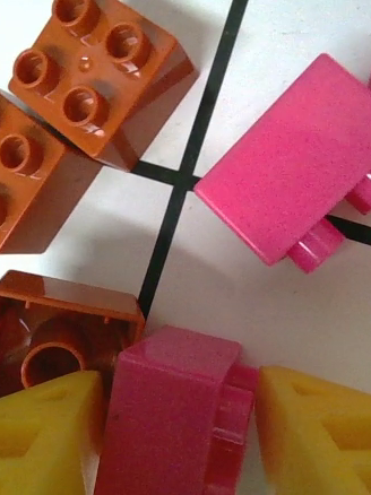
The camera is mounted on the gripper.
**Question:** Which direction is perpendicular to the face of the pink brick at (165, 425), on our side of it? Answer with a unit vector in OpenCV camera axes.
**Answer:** (-0.19, 0.02, -0.98)

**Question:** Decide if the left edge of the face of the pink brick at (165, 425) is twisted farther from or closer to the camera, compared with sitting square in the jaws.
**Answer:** Farther

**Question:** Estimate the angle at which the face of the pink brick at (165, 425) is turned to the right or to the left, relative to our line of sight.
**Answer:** Left by 14°

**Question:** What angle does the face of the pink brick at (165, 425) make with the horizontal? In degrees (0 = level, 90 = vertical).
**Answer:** 6°

